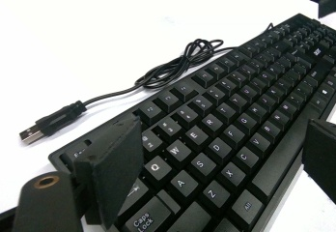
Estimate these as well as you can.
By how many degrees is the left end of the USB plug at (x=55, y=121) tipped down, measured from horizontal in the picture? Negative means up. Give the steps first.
Ends: left (x=22, y=140); right (x=83, y=105)
Result: 30
